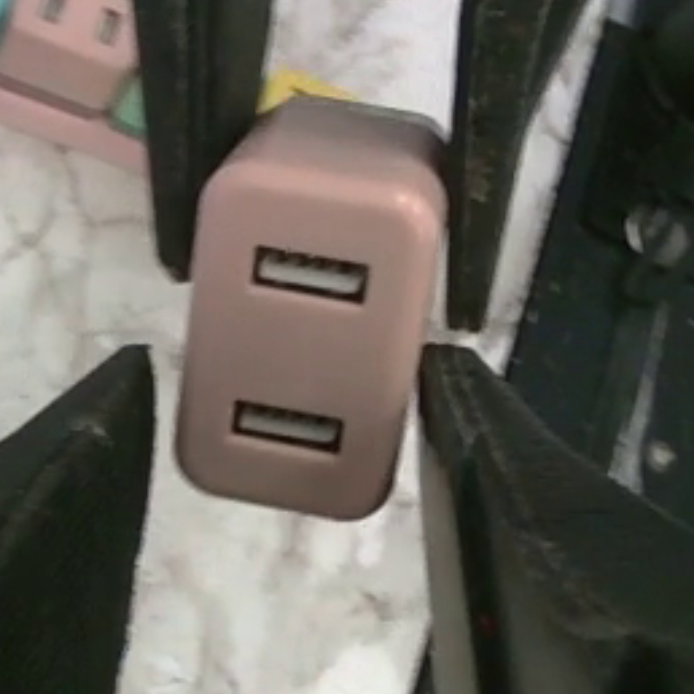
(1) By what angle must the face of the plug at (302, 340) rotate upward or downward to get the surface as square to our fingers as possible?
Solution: turn it downward by 34°
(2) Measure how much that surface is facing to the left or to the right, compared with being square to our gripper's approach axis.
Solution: to the left by 7°
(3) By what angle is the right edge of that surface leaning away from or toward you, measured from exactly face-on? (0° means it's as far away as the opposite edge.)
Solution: toward me by 7°
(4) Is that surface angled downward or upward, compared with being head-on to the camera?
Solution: downward
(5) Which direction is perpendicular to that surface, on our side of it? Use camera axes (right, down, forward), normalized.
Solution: x=-0.08, y=0.37, z=-0.92
